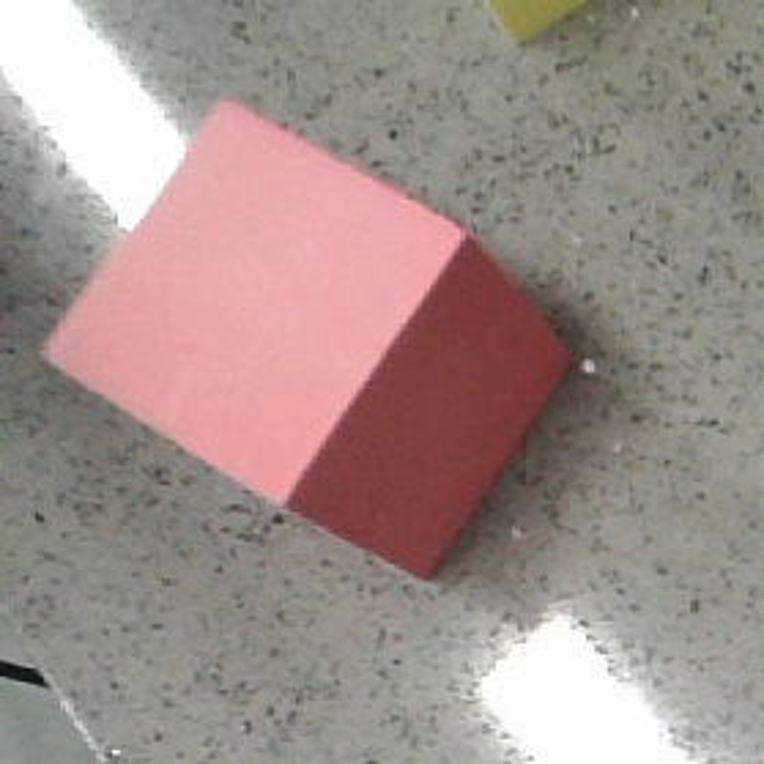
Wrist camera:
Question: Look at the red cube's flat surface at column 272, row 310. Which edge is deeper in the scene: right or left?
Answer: The left edge

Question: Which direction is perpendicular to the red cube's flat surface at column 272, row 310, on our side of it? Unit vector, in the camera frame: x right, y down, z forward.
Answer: (-0.44, -0.35, -0.83)

